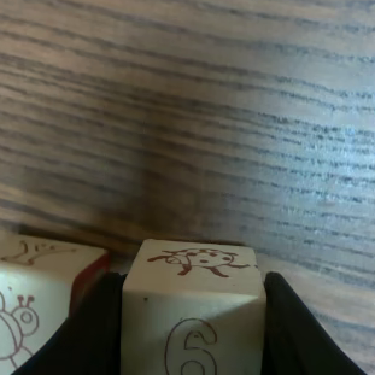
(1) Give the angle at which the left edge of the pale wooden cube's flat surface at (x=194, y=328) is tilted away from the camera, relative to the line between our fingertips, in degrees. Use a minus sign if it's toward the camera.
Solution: 2
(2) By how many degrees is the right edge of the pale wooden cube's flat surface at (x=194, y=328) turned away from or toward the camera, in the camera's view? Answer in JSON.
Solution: {"direction": "toward", "degrees": 1}
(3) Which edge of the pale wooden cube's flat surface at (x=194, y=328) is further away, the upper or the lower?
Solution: Lower.
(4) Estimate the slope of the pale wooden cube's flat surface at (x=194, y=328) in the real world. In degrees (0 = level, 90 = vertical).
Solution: 6 deg.
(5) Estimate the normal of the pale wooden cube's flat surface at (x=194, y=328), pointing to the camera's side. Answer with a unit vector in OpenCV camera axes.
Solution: [-0.03, 0.14, -0.99]
